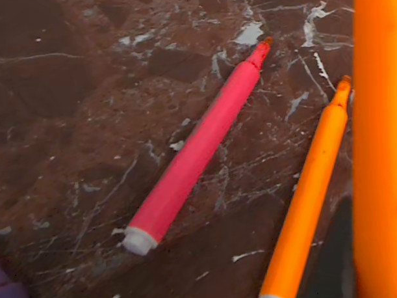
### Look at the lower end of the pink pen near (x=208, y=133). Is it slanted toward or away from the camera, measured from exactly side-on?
toward

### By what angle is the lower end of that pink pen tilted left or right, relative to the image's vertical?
left by 33 degrees

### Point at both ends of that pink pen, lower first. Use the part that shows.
(x=132, y=252) and (x=270, y=37)

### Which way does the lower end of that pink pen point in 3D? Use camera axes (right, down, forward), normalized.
x=-0.49, y=0.79, z=-0.36

